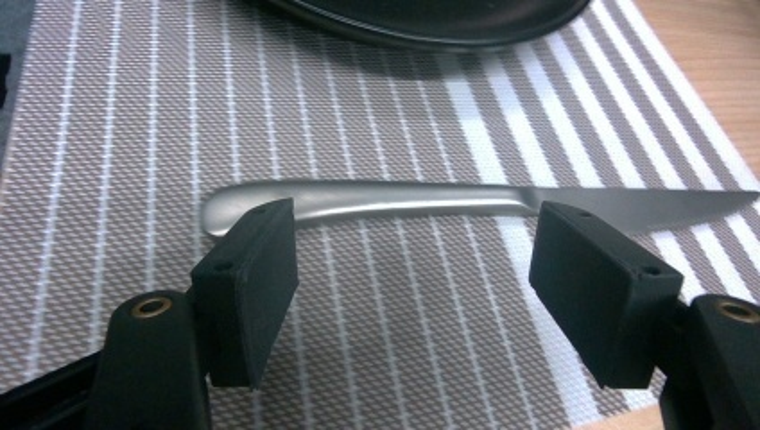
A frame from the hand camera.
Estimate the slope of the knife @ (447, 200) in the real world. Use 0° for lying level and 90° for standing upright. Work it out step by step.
Ends: right (758, 208); left (201, 193)
Axis, left to right (right, down, forward): x=0.97, y=0.02, z=0.24
Up: x=0.22, y=-0.44, z=-0.87
Result: 0 deg
